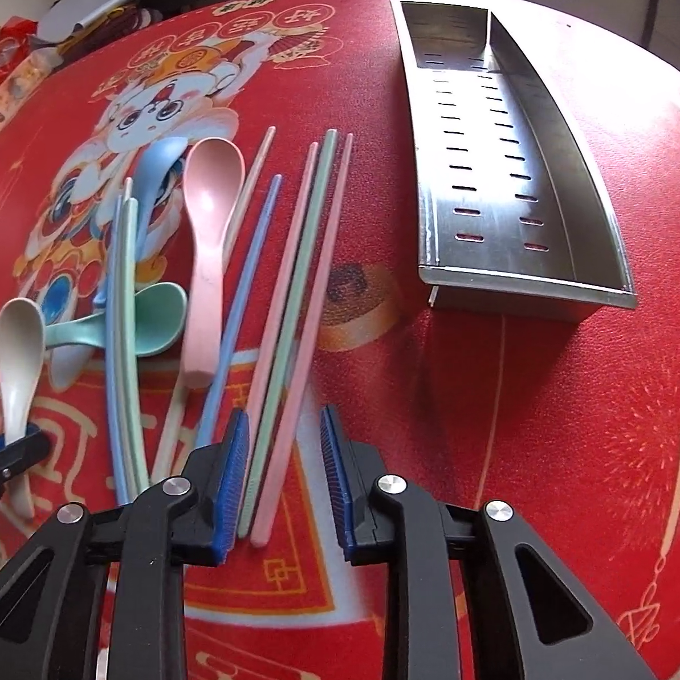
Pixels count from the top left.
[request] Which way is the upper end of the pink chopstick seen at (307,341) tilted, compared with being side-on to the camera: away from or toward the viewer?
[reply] away from the viewer
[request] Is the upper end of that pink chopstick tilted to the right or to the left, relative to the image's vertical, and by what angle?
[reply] to the right by 13°
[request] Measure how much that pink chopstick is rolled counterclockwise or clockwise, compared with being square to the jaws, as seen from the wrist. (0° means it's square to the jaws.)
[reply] clockwise by 15°
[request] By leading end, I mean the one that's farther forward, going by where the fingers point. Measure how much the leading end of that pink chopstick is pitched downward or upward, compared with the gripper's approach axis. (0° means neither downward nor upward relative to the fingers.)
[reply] upward by 61°
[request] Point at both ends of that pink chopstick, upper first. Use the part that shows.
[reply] (351,134) and (257,546)
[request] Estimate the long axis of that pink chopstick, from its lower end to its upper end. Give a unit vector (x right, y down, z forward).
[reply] x=0.19, y=-0.95, z=0.26
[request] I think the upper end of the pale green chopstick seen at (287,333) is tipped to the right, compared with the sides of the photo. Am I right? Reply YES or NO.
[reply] YES
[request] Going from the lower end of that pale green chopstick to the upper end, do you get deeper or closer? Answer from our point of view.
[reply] deeper
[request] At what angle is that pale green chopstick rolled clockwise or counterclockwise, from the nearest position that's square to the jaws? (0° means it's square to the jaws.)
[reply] clockwise by 14°
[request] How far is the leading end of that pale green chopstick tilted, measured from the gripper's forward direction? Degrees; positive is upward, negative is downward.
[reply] 61
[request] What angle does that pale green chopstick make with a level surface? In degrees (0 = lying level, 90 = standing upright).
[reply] 0°
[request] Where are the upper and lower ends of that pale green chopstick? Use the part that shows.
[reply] (333,128) and (240,537)
